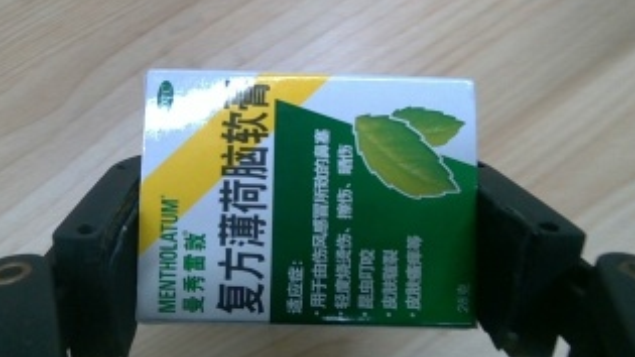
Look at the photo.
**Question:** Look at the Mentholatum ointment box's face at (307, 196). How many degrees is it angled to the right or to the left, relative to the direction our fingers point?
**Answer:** Left by 2°

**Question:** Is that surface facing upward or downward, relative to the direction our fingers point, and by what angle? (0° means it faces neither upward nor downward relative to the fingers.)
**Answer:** Up by 22°

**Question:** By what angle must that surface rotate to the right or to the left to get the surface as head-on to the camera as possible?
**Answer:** Turn it left by 5°

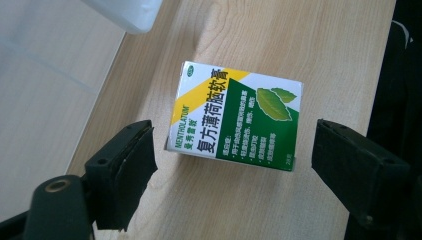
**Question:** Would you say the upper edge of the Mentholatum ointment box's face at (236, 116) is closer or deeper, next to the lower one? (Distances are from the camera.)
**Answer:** Deeper

